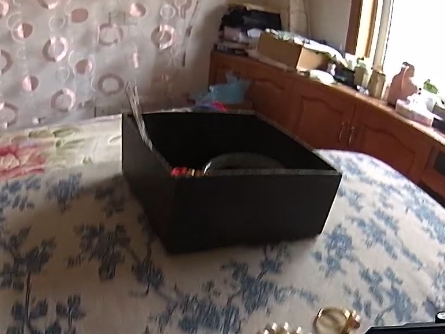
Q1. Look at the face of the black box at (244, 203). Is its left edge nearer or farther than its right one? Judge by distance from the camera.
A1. nearer

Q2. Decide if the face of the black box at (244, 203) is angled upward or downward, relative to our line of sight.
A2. down

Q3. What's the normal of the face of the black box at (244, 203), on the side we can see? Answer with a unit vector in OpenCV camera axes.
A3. [0.43, 0.43, -0.79]

